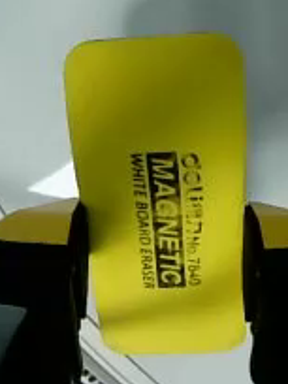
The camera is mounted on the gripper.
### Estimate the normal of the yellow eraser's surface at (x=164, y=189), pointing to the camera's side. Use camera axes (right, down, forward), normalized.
[-0.10, 0.38, -0.92]

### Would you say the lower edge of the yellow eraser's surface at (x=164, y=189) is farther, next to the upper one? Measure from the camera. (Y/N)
Y

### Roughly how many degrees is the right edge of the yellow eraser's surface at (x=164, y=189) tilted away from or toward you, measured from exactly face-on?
toward by 3°

